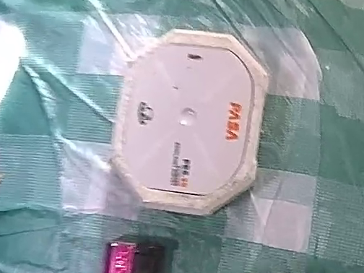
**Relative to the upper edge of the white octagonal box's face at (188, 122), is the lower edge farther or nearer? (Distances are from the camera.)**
nearer

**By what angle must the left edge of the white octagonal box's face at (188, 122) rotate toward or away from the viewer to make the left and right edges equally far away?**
turn it 6° toward the viewer

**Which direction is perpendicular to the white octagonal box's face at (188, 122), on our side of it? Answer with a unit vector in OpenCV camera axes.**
(-0.12, -0.18, -0.98)

